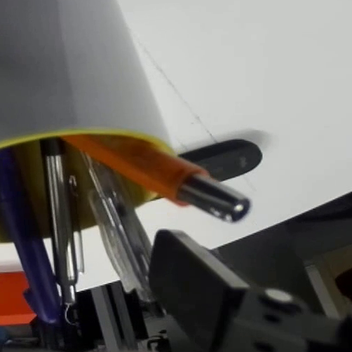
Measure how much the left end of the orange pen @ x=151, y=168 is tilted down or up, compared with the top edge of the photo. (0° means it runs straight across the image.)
up by 24 deg

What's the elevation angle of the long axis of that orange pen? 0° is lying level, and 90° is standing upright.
50 deg

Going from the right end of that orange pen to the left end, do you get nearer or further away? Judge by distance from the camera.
further away

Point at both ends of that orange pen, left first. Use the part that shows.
x=67, y=130 and x=247, y=211

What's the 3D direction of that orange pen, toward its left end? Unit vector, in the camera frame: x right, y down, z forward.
[-0.79, -0.40, 0.46]

